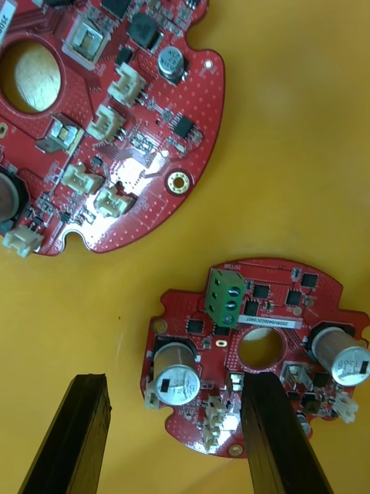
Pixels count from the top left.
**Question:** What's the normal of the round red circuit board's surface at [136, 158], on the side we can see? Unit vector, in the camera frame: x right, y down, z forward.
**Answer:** x=-0.06, y=0.30, z=-0.95

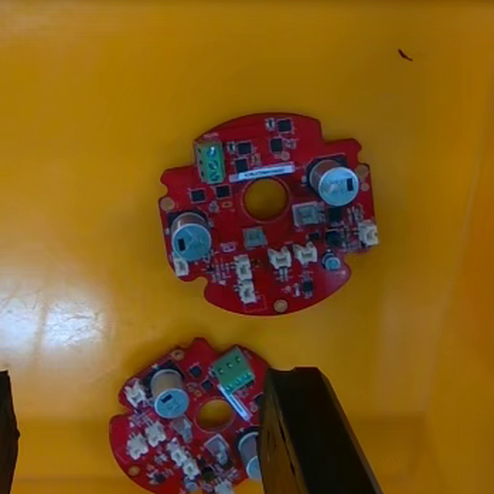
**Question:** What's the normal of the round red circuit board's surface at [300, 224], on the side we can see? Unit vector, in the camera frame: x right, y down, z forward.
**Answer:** x=0.16, y=0.36, z=-0.92

